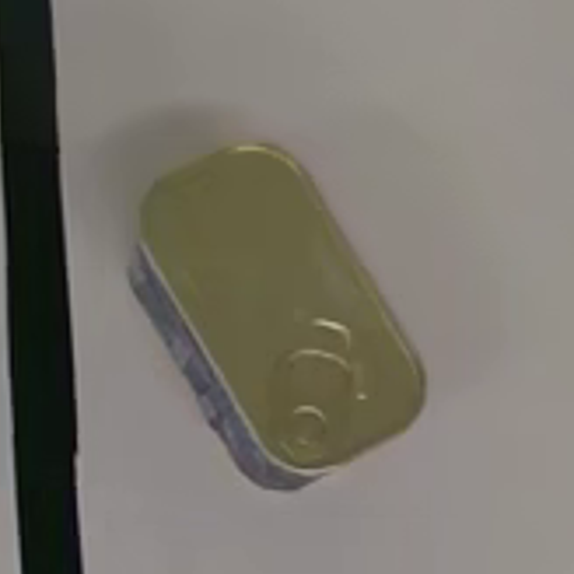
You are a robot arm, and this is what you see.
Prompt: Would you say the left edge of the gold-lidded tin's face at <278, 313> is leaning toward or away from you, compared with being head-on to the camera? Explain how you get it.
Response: Normal (right, down, forward): x=0.15, y=-0.28, z=-0.95
Result: Toward

